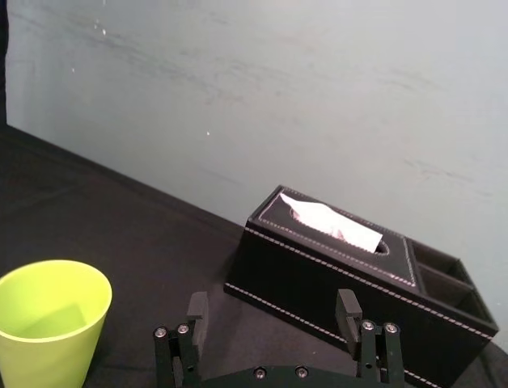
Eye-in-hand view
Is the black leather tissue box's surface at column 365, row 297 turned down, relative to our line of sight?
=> yes
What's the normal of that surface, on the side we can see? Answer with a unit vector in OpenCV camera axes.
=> x=-0.33, y=0.31, z=-0.89
